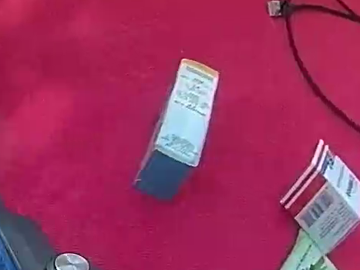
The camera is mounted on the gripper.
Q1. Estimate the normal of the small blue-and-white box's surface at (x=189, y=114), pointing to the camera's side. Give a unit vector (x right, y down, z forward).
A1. (0.35, -0.58, -0.73)

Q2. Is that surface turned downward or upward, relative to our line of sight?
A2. up

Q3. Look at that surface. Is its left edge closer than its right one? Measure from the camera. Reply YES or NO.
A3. YES

